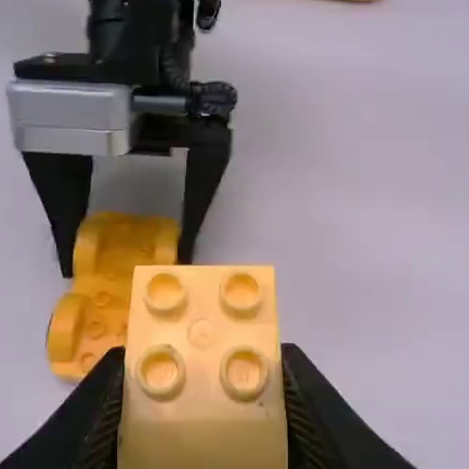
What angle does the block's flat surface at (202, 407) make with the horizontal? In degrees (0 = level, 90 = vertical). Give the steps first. Normal (right, down, forward): (0.04, -0.43, -0.90)
Up: (0.15, -0.51, -0.85)
Result: 8°
